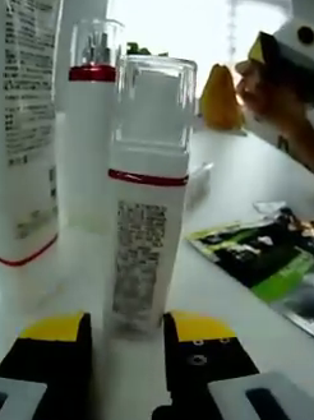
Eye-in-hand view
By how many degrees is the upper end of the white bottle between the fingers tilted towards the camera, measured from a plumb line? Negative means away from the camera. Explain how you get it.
Ends: upper <156, 56>; lower <135, 334>
Axis, lower to upper (right, down, forward): [0.08, -0.94, -0.34]
Up: [0.11, -0.91, -0.39]
Result: -4
